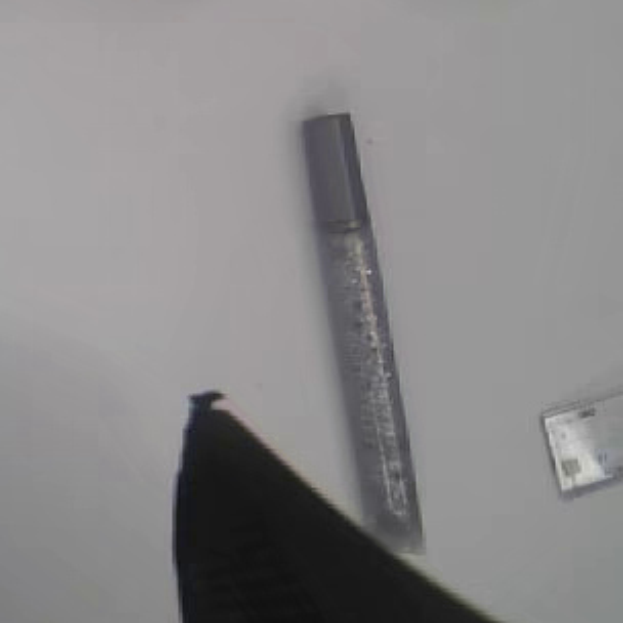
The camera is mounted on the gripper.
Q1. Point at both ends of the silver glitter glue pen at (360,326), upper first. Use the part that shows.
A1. (326,116) and (398,551)

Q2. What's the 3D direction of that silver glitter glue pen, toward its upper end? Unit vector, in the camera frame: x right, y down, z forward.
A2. x=-0.14, y=-0.97, z=-0.22

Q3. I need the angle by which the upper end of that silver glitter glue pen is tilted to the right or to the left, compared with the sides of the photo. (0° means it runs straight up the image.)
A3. Left by 9 deg.

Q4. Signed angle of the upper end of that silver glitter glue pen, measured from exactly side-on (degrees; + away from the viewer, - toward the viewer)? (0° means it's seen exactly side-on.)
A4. -14

